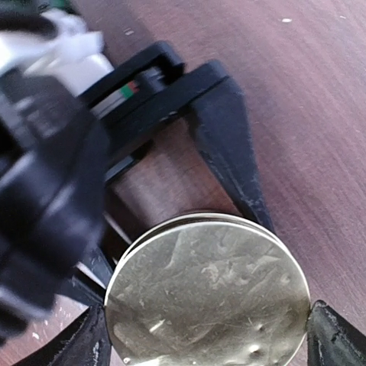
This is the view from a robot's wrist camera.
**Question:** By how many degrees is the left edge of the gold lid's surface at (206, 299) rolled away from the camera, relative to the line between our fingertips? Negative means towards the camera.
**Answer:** -3

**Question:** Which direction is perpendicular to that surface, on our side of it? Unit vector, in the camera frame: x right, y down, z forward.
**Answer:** x=-0.05, y=-0.03, z=-1.00

